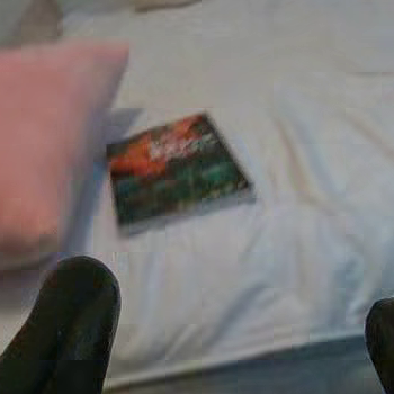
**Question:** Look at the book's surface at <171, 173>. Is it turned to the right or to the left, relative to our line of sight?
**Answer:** Left.

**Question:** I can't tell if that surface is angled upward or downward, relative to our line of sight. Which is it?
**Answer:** Up.

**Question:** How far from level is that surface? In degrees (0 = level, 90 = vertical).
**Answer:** 0 deg.

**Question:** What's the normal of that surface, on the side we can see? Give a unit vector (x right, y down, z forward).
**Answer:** (-0.21, -0.81, -0.54)

